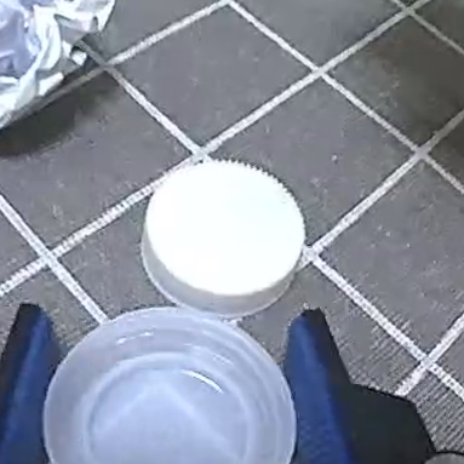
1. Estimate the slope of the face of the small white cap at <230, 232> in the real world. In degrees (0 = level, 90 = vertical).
2°
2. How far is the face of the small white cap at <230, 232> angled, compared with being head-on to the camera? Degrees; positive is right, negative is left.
10
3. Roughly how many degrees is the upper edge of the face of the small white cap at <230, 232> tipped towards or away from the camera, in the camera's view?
away by 30°
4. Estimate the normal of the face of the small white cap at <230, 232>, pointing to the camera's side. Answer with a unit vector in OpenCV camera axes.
[0.16, -0.49, -0.86]
